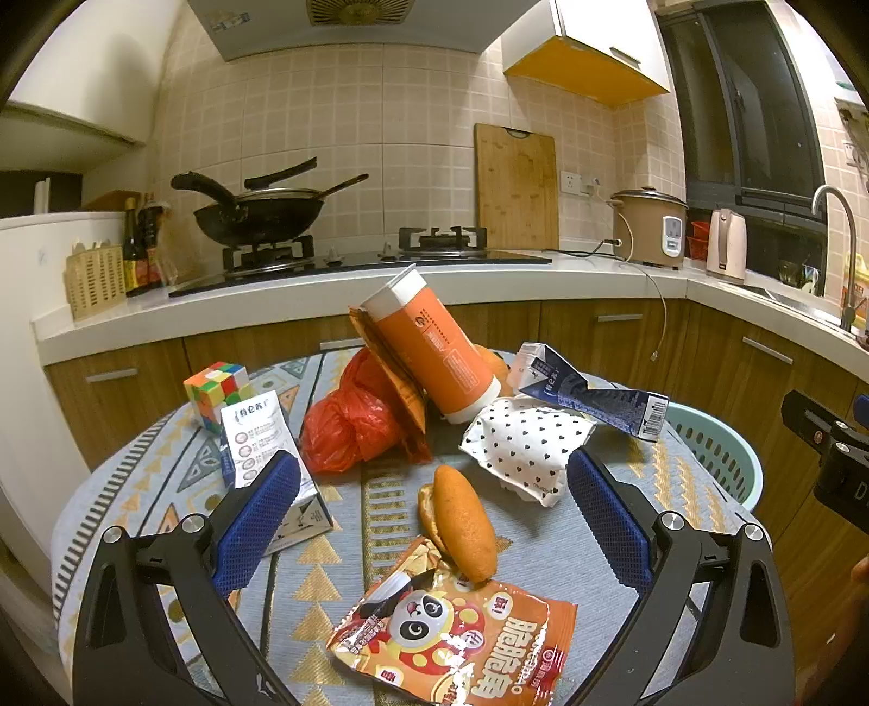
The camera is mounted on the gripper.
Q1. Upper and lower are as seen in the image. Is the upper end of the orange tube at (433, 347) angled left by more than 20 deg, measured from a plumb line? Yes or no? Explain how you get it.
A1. Ends: upper (384, 285); lower (483, 410)
Axis, lower to upper (right, down, forward): x=-0.59, y=-0.73, z=-0.34
Up: x=-0.04, y=-0.92, z=-0.39
Result: Yes

